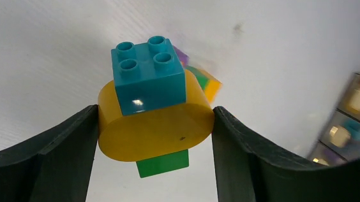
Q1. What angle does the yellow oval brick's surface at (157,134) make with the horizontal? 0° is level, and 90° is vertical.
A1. 18°.

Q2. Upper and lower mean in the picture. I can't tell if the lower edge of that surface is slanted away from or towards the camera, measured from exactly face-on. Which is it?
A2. Away.

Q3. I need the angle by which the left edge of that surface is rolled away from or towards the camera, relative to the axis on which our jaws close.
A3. Towards by 11°.

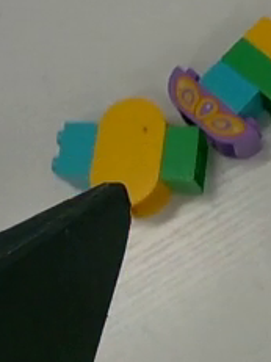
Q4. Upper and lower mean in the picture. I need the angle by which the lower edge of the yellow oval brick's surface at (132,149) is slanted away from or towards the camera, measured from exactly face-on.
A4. Towards by 19°.

